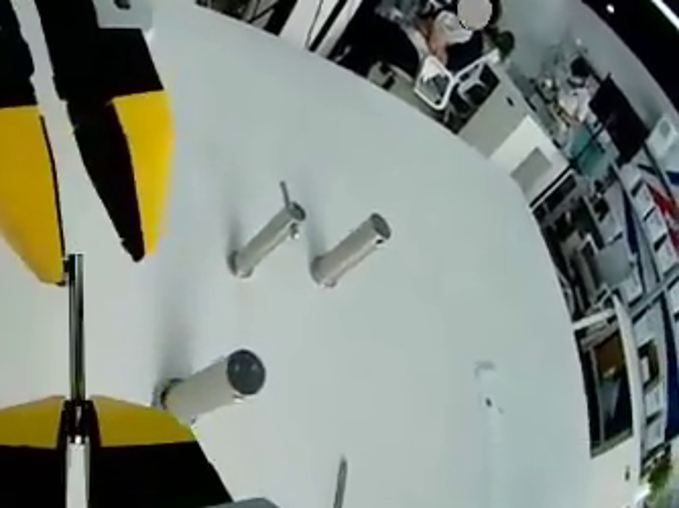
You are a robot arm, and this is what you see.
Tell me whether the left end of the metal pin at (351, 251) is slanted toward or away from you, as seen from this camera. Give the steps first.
Ends: left (314, 279); right (386, 221)
Axis, right to left (right, down, forward): [-0.67, 0.49, 0.55]
Result: away
